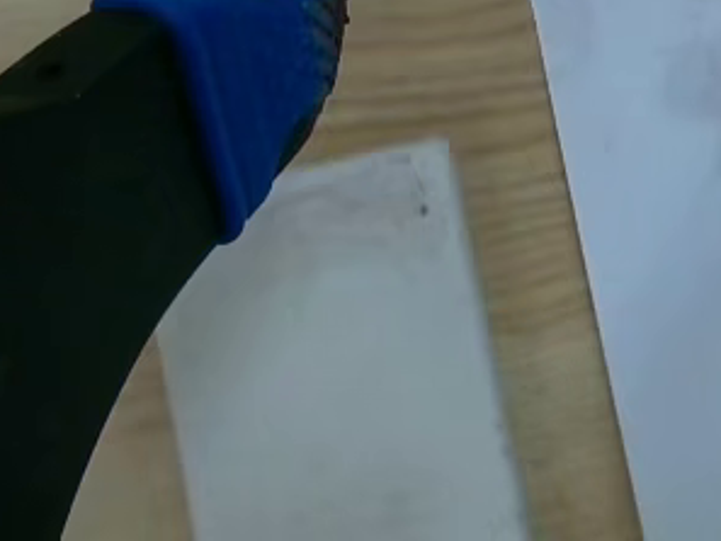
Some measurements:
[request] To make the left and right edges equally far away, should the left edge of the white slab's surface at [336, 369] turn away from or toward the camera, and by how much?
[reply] turn it 7 degrees toward the camera
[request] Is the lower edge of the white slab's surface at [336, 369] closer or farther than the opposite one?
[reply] farther
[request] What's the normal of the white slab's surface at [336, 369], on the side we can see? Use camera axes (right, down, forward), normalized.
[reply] x=-0.10, y=0.18, z=-0.98
